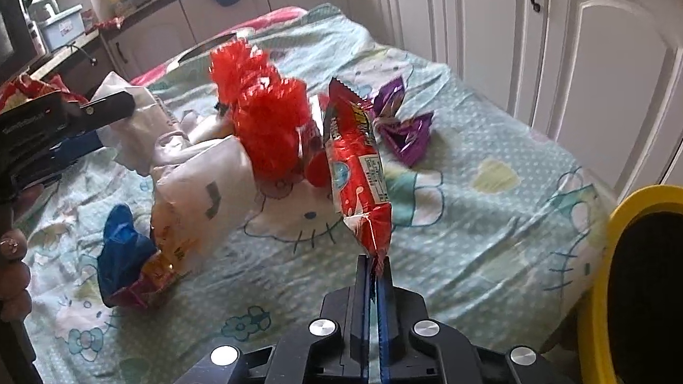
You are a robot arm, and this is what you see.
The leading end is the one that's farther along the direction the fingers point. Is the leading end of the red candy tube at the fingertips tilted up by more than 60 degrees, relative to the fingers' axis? no
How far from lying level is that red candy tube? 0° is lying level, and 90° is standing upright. 7 degrees
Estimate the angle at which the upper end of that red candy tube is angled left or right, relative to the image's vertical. left by 12 degrees
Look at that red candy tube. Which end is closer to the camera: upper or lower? lower
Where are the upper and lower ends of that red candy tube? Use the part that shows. x=337, y=77 and x=378, y=273
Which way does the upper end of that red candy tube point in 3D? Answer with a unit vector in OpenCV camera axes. (-0.13, -0.80, 0.58)
